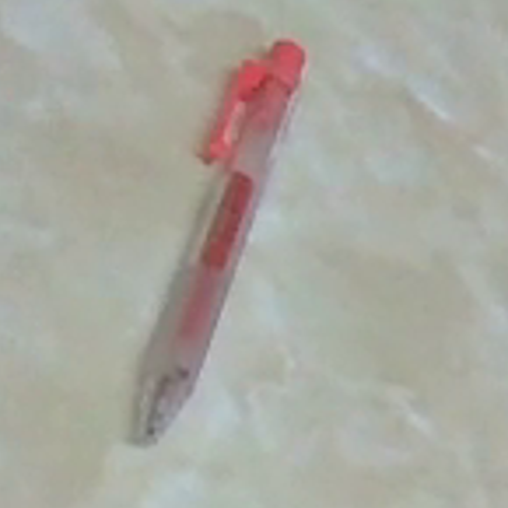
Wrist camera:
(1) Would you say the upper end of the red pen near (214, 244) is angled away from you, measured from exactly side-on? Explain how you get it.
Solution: Ends: upper (282, 36); lower (149, 446)
Axis, lower to upper (right, down, forward): (0.24, -0.70, 0.68)
Result: Yes.
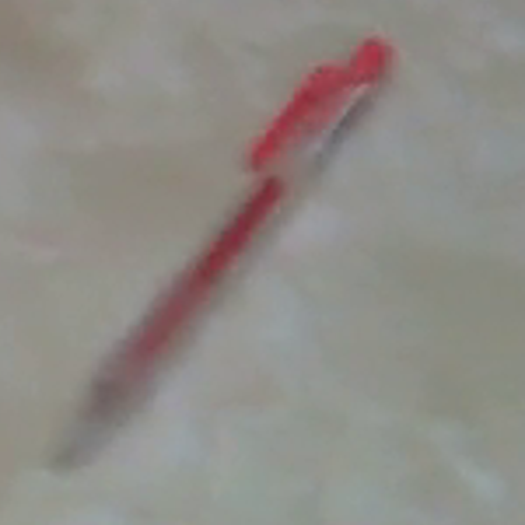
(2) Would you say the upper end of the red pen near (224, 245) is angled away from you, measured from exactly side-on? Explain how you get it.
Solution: Ends: upper (375, 36); lower (64, 463)
Axis, lower to upper (right, down, forward): (0.52, -0.70, 0.49)
Result: Yes.
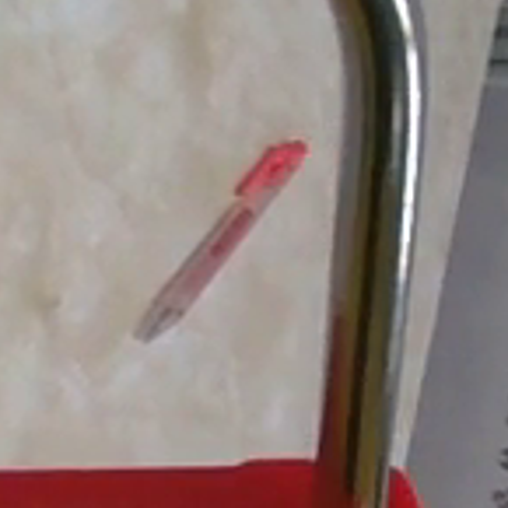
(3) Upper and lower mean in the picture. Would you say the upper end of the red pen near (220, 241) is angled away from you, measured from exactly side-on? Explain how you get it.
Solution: Ends: upper (298, 138); lower (143, 342)
Axis, lower to upper (right, down, forward): (0.41, -0.57, 0.71)
Result: Yes.
